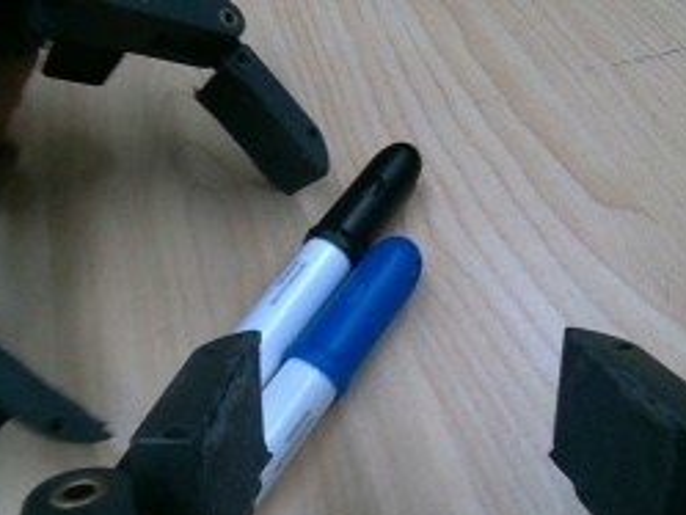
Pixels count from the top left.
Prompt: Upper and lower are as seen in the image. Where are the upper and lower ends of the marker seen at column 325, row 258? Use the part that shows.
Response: column 411, row 146 and column 242, row 367

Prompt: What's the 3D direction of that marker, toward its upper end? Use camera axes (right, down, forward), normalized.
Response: (0.51, -0.68, 0.53)

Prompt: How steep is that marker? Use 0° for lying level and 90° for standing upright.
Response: 0 deg

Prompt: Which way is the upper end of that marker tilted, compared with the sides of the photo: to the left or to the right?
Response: To the right

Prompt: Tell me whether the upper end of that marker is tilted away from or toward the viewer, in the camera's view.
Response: Away from the viewer

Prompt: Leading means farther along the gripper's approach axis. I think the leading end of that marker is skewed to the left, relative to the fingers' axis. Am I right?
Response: No

